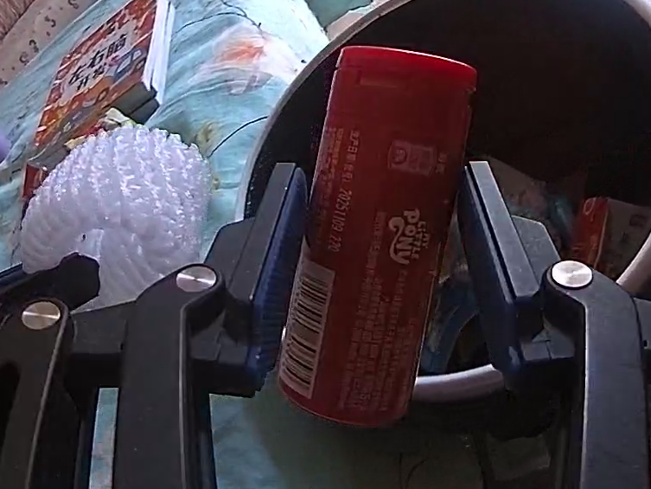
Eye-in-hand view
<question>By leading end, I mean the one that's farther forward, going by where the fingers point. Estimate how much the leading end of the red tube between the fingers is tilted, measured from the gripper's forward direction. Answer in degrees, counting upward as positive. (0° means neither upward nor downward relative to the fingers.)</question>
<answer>67</answer>
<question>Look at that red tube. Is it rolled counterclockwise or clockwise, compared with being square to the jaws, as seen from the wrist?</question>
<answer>CW</answer>
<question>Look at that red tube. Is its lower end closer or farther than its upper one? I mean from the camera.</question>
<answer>Farther</answer>
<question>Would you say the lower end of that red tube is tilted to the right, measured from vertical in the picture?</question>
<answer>No</answer>
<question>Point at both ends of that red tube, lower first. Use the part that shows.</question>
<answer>(x=338, y=423) and (x=410, y=49)</answer>
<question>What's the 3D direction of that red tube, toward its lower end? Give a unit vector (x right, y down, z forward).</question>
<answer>(-0.17, 0.95, 0.25)</answer>
